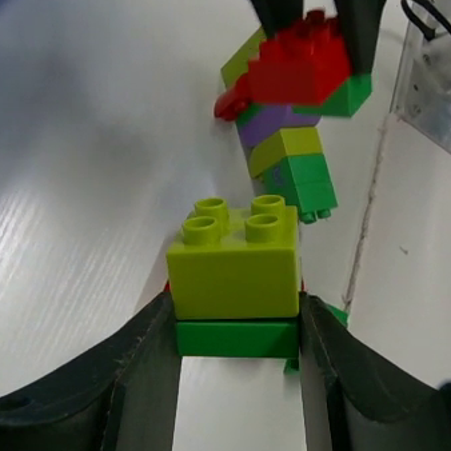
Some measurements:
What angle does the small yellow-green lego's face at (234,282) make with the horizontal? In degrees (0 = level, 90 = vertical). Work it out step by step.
Normal (right, down, forward): (-0.14, 0.34, -0.93)
Up: (0.45, -0.26, -0.86)
Result: 50°
